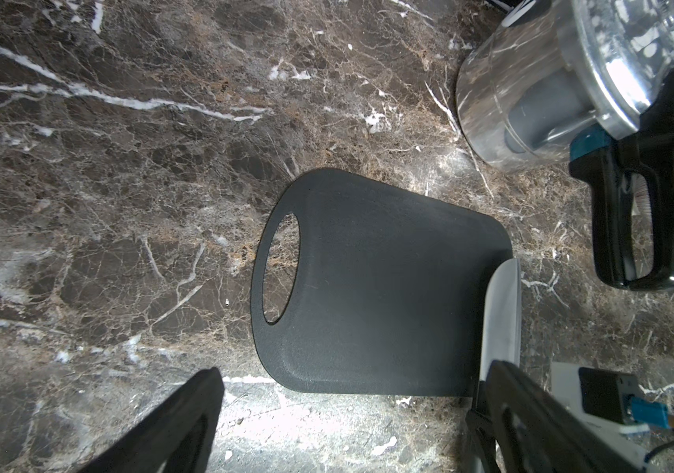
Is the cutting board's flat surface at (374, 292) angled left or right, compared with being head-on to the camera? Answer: right
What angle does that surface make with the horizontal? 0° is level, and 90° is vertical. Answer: 0°
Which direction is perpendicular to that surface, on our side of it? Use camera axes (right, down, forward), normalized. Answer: [0.29, -0.10, -0.95]
